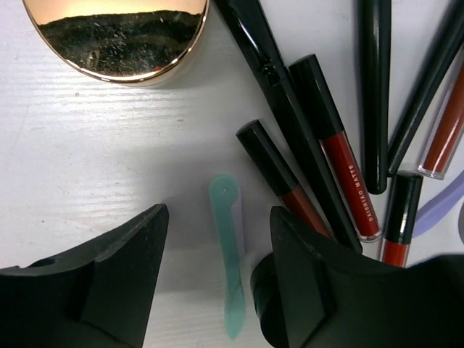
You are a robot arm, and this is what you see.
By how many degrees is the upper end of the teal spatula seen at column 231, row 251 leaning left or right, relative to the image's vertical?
Left by 4 degrees

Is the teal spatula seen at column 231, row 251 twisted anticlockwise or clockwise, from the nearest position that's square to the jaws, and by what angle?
Anticlockwise by 5 degrees

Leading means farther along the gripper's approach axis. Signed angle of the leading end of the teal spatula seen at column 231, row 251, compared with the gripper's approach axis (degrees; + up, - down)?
55

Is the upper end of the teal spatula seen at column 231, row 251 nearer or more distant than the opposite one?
Nearer

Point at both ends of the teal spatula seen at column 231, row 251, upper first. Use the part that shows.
column 225, row 174 and column 237, row 338

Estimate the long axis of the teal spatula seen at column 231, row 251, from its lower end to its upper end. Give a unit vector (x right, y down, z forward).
[-0.07, -0.96, -0.26]

